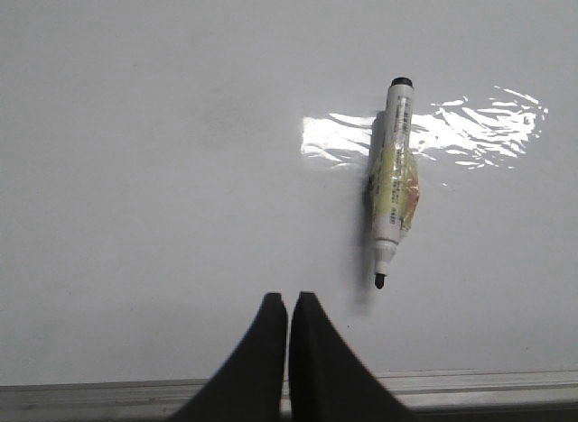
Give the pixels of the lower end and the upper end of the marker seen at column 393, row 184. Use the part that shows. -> column 382, row 288 and column 404, row 77
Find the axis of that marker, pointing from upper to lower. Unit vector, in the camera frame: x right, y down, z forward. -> x=-0.16, y=0.95, z=-0.26
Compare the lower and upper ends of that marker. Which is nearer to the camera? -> The lower end
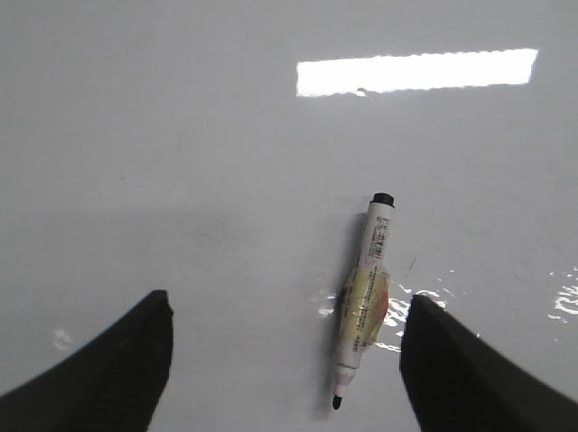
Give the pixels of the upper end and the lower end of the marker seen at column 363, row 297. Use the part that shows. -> column 386, row 194 and column 339, row 410
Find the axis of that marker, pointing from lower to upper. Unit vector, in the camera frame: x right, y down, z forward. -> x=0.25, y=-0.96, z=0.11
